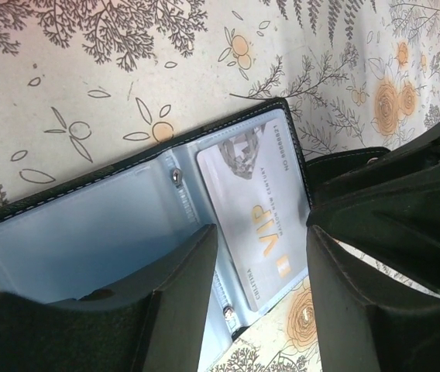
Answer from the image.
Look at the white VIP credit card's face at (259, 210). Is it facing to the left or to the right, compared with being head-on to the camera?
To the right
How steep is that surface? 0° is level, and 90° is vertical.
2°
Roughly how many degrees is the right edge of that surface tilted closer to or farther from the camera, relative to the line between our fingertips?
Farther from the camera by 42°
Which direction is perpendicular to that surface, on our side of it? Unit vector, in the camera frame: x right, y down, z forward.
(0.55, 0.05, -0.83)
